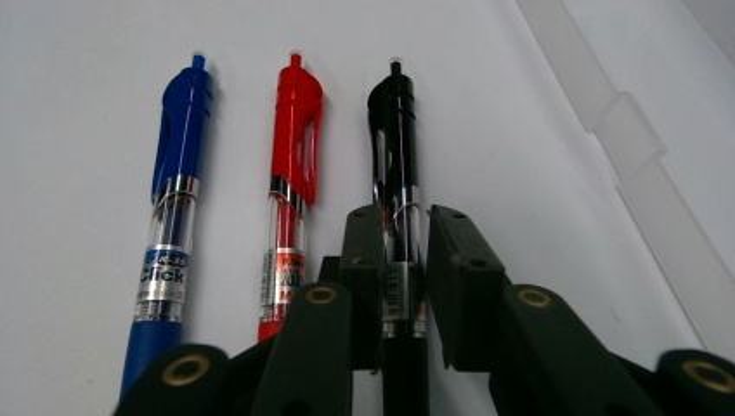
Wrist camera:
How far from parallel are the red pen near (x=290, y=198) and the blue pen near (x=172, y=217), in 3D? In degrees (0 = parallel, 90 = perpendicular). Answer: 6 deg
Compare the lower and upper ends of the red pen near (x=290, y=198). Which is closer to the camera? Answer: Lower
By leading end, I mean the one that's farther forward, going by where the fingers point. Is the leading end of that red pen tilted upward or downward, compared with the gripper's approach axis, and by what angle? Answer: Up by 48 deg
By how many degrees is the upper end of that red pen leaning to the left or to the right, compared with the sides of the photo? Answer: Right by 6 deg
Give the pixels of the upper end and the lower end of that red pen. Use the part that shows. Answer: (x=305, y=55) and (x=276, y=341)
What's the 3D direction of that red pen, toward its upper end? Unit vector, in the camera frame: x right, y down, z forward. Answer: (0.01, -0.91, 0.41)
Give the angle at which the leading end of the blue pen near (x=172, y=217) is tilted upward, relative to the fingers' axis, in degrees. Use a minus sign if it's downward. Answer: 48
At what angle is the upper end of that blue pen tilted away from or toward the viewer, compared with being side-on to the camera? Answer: Away by 26 deg
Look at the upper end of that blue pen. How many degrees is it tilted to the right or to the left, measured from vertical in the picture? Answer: Right by 8 deg
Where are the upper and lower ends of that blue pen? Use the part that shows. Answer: (x=194, y=53) and (x=149, y=392)
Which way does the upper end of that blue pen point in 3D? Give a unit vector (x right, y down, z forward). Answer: (-0.09, -0.91, 0.41)
